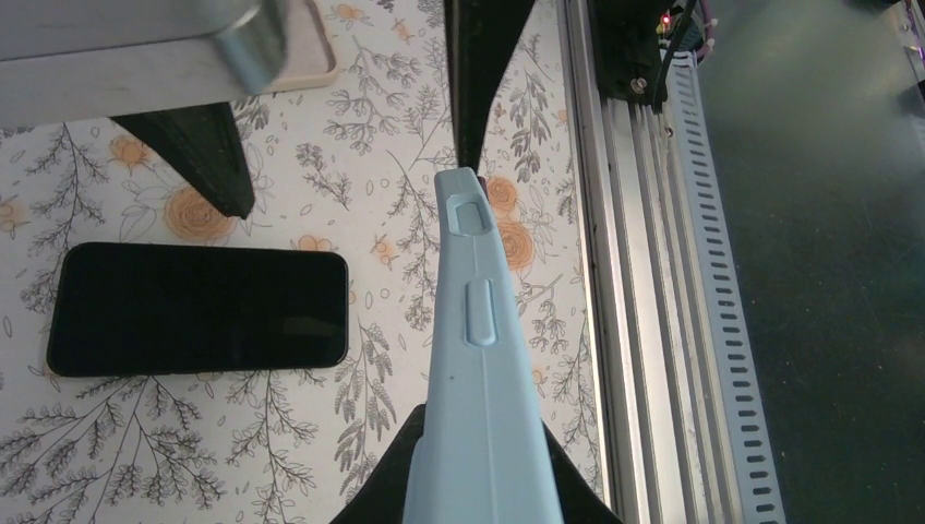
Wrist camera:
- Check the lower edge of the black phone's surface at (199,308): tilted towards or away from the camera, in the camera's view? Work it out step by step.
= Normal (right, down, forward): [0.34, -0.30, -0.89]
Result: towards the camera
